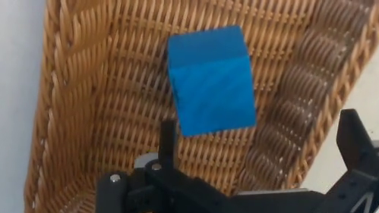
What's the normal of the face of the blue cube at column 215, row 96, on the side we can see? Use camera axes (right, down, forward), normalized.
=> x=0.01, y=0.44, z=-0.90
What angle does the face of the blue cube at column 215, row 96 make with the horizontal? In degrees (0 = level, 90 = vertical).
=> 2 degrees
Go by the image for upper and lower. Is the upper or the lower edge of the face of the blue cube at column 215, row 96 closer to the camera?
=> upper
